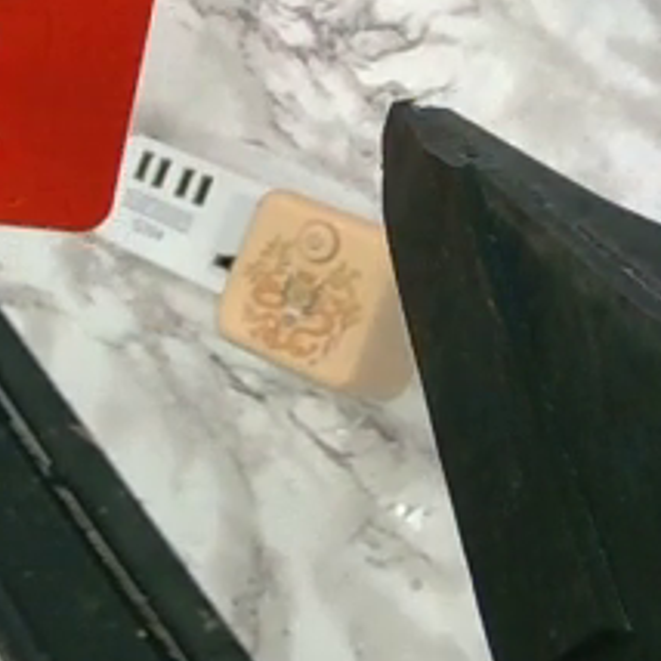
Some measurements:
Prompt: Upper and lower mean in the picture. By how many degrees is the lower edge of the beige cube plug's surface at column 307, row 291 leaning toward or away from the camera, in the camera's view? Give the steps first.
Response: Normal (right, down, forward): x=-0.34, y=-0.09, z=-0.94
Result: toward the camera by 7°

